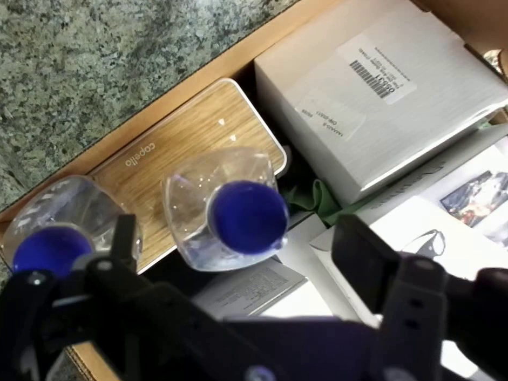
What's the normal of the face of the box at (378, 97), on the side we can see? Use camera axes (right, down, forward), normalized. x=-0.04, y=-0.26, z=-0.96
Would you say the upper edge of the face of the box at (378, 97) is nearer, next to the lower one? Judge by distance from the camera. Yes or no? no
